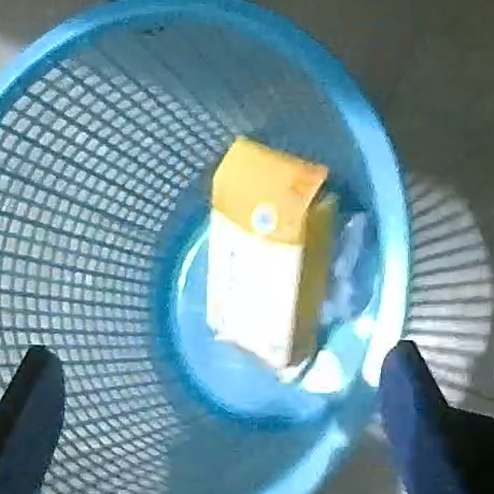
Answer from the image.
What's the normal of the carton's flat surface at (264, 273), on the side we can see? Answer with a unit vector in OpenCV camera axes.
(-0.55, 0.27, -0.79)
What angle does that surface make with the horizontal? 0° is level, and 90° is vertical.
26 deg
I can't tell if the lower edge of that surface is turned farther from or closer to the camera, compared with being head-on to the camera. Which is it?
farther
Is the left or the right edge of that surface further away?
left
